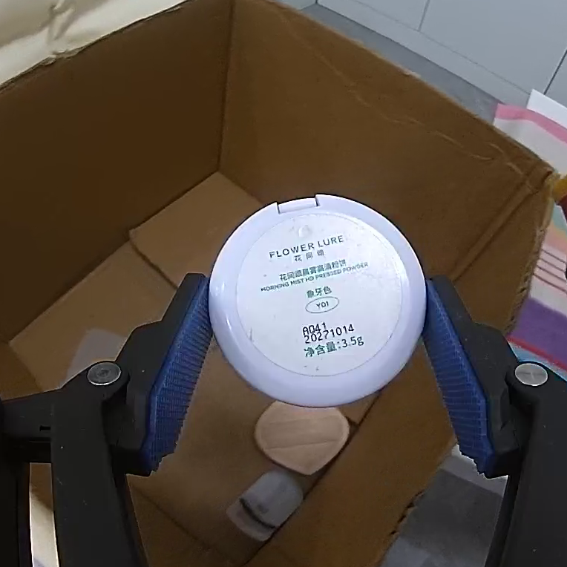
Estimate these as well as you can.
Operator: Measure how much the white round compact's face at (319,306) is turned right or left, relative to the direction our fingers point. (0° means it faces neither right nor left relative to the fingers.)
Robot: 0 degrees
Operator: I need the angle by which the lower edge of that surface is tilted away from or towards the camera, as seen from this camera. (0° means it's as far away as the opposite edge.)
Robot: 8 degrees towards the camera
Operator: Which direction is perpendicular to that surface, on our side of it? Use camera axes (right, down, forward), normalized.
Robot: x=-0.05, y=-0.18, z=-0.98
